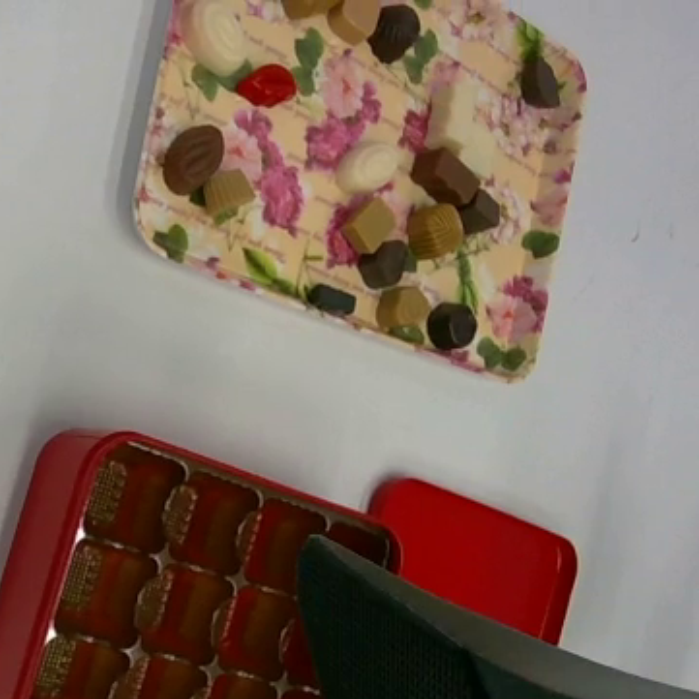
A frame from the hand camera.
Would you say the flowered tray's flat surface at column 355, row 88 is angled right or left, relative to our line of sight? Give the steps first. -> Normal (right, down, forward): [0.69, -0.06, -0.72]
Result: right
